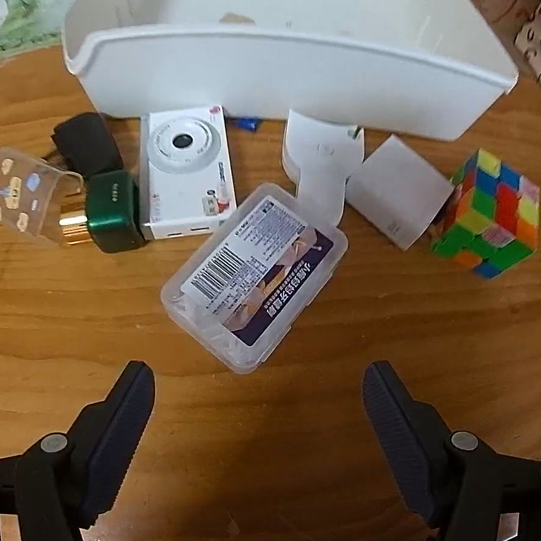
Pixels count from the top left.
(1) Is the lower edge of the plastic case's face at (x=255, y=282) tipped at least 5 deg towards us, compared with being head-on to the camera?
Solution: yes
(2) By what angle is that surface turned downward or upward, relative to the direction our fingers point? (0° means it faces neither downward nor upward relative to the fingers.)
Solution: 35 deg up
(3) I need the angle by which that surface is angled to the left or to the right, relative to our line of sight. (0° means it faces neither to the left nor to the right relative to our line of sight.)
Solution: 4 deg right
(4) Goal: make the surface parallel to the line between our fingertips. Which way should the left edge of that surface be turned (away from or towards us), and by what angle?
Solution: turn it 3 deg away from us
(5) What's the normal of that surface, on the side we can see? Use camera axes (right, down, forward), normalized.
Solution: x=0.10, y=-0.34, z=-0.94
